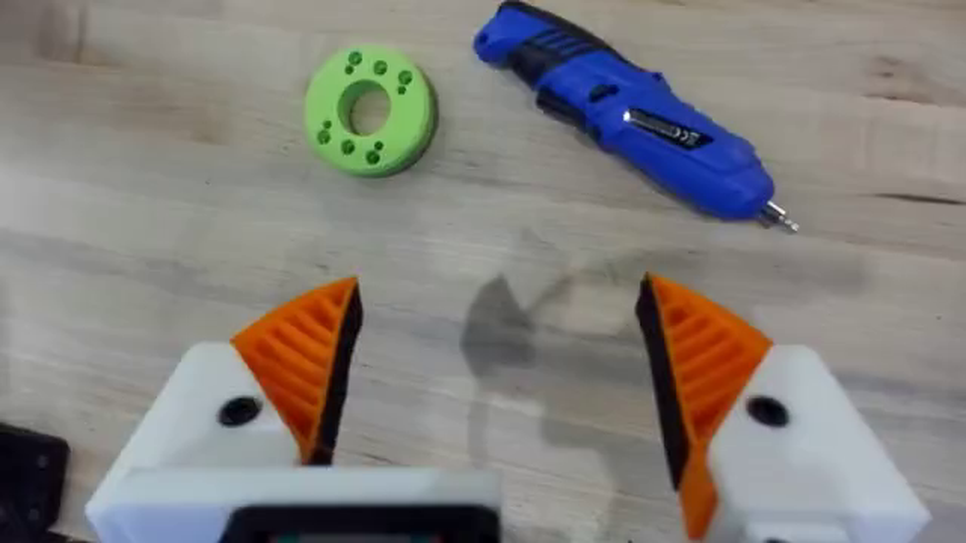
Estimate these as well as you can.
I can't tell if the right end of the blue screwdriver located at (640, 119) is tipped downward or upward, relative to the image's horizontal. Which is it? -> Down.
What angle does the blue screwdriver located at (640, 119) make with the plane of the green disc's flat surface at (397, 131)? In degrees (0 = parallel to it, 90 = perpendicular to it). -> 4°.
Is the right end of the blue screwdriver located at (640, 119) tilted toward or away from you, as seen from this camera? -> Toward.
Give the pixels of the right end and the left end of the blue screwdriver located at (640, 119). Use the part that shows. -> (797, 230) and (489, 13)
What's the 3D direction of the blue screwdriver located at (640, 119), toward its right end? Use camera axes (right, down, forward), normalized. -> (0.75, 0.63, -0.21)
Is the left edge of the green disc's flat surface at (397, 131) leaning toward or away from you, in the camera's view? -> Away.
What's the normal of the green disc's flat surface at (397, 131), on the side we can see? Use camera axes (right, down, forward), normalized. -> (-0.17, -0.01, -0.98)
